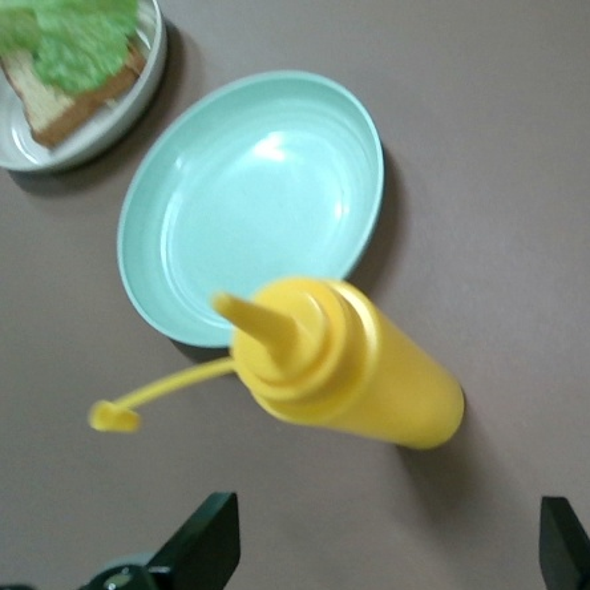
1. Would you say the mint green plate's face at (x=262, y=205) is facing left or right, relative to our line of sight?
Left.
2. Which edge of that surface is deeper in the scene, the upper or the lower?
Upper.
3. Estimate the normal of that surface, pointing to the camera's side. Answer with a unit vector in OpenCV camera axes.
[-0.49, -0.32, -0.81]
